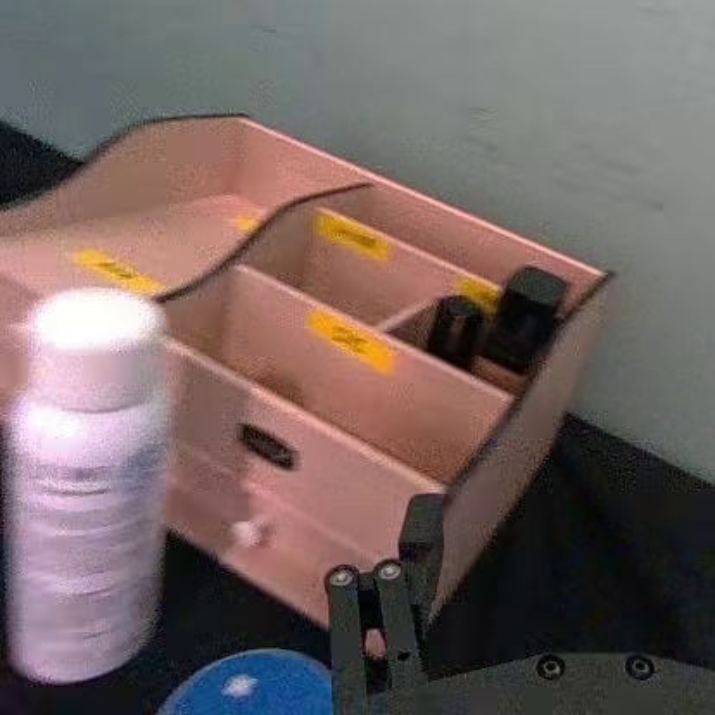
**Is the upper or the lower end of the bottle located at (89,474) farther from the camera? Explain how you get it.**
Ends: upper (101,290); lower (75,682)
Axis, lower to upper (right, down, forward): x=0.18, y=-0.86, z=-0.49
Result: lower

